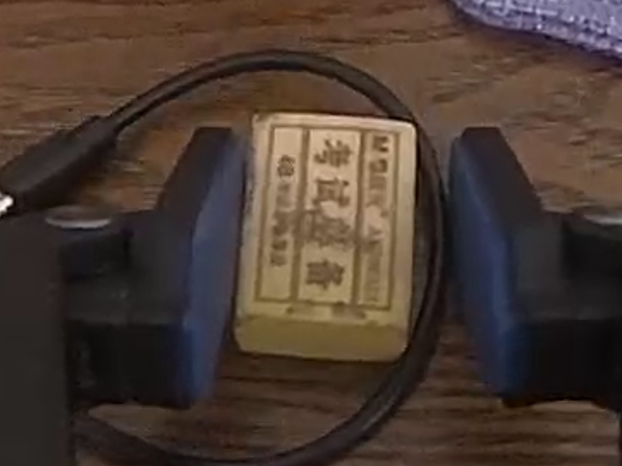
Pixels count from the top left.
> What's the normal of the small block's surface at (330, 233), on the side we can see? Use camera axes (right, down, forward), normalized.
[-0.01, -0.39, -0.92]
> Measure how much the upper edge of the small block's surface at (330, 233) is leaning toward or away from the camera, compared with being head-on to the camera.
Away from the camera by 23°
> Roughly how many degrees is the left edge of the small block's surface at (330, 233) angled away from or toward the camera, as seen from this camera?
0°
